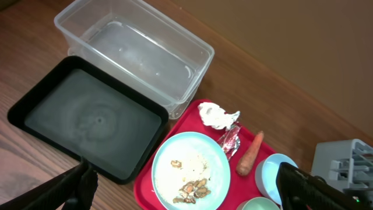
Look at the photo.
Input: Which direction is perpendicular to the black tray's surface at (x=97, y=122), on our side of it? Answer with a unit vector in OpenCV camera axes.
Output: x=0.27, y=-0.36, z=-0.89
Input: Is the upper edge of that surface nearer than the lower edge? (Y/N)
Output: N
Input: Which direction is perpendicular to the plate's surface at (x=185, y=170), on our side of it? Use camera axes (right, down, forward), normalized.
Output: x=0.27, y=-0.35, z=-0.90
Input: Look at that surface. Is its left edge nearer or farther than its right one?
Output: Nearer
